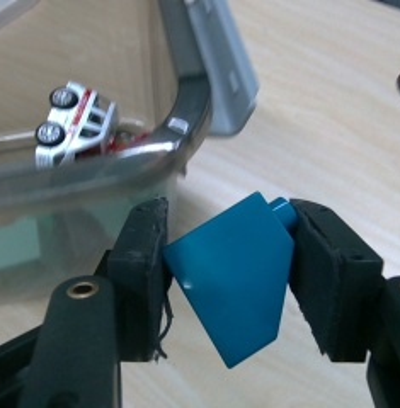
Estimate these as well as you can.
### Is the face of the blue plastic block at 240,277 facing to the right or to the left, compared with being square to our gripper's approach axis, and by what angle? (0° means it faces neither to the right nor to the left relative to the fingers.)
2° right

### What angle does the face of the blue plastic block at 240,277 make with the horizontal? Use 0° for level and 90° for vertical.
23°

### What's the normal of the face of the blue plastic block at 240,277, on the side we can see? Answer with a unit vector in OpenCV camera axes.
x=0.04, y=-0.12, z=-0.99

